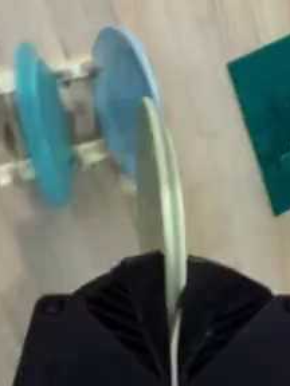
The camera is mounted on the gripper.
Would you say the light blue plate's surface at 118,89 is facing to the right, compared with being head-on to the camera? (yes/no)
no
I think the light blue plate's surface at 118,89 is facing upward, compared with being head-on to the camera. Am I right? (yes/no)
no
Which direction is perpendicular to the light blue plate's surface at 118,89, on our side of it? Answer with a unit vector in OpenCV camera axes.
x=-0.85, y=0.30, z=-0.42
